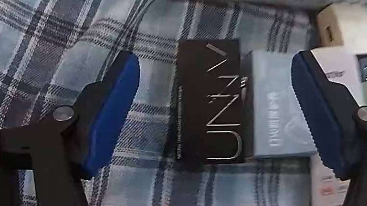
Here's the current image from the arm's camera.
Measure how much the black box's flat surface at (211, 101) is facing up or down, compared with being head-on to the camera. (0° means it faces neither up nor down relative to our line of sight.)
Up by 9°.
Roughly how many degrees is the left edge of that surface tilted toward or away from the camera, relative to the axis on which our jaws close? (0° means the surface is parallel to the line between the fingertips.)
Toward by 3°.
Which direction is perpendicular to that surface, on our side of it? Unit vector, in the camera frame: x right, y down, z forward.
x=-0.04, y=-0.15, z=-0.99
